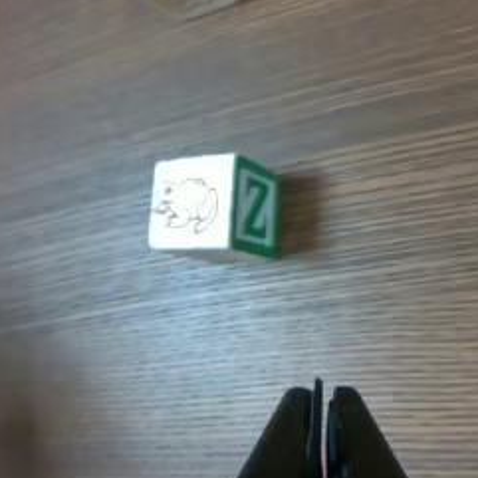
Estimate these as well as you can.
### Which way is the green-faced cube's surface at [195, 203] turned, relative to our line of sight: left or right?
left

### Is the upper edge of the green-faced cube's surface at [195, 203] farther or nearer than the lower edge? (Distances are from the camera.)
farther

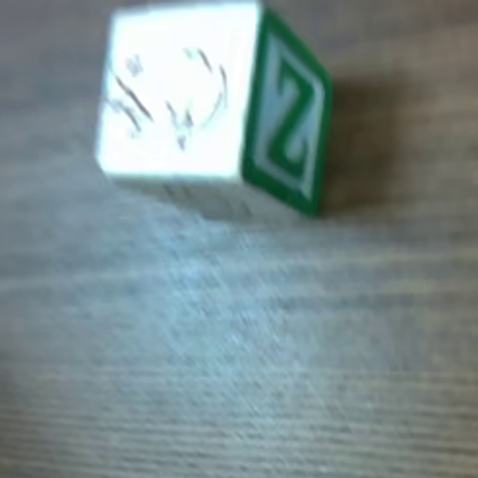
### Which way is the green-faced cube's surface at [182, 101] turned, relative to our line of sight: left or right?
left

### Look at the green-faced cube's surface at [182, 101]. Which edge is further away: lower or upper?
upper

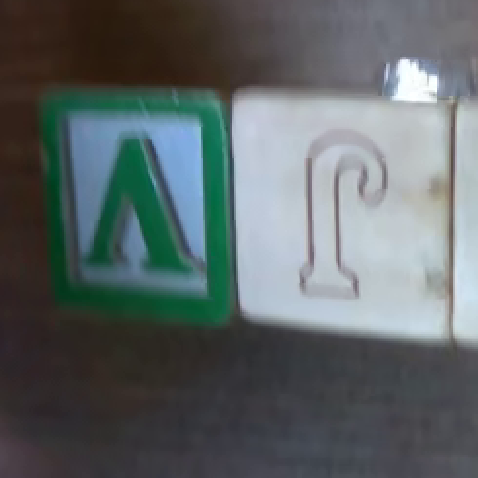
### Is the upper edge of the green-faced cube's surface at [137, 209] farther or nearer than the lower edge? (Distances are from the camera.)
nearer

